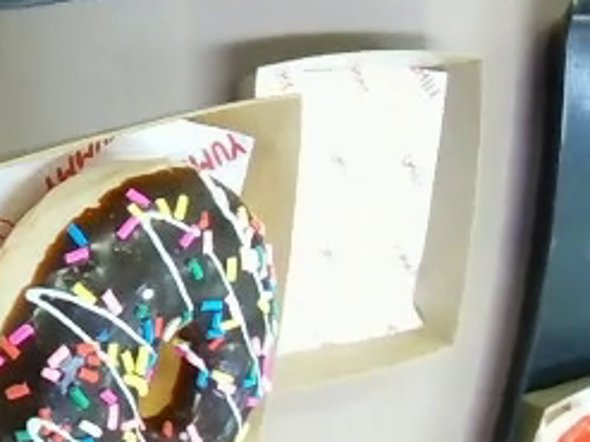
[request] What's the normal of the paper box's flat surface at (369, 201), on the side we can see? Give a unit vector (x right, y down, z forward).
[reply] x=0.50, y=0.29, z=-0.81
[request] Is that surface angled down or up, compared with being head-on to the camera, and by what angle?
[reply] 20 deg down.
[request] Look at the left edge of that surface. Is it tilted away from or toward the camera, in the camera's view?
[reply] Toward the camera.
